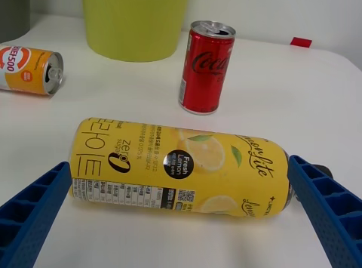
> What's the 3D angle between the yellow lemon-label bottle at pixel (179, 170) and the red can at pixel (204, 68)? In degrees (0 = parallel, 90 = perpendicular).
89 degrees.
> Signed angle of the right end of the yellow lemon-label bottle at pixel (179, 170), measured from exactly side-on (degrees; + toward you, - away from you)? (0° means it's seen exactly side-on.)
-5
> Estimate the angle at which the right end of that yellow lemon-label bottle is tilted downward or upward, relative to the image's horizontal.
Down by 6 degrees.
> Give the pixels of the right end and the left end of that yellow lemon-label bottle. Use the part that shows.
(290, 182) and (70, 158)
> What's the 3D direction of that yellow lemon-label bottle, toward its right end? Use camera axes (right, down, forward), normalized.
[0.99, 0.12, 0.08]
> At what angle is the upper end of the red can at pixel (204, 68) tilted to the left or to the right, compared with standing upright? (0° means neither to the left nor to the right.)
0 degrees.
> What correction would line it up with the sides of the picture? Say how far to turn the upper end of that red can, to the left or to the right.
Turn it left by 12 degrees.
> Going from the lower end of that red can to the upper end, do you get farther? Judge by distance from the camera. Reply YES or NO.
NO
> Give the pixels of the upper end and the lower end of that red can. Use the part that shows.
(214, 21) and (195, 113)
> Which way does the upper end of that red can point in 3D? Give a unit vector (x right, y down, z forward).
[0.15, -0.76, -0.63]
